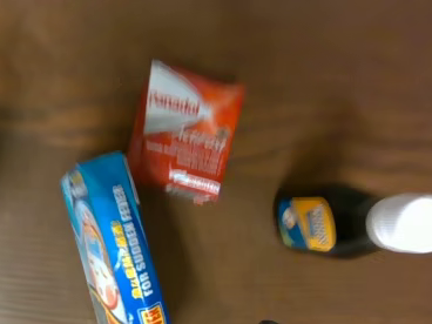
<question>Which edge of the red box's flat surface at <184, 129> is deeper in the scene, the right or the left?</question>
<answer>The right edge</answer>
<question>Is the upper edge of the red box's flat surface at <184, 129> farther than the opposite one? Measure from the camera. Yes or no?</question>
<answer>Yes</answer>
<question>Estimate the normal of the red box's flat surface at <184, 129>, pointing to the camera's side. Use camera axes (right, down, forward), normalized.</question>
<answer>(0.51, -0.14, -0.85)</answer>
